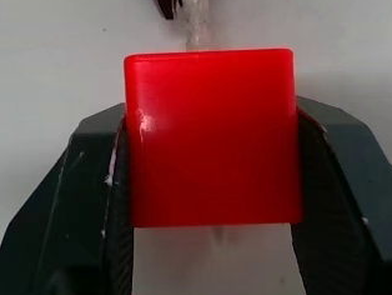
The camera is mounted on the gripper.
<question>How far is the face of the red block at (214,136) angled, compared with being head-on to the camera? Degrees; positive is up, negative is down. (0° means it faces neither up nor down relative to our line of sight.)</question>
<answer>-1</answer>
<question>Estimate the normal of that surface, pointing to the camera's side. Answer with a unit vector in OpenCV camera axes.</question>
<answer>x=-0.02, y=0.04, z=-1.00</answer>
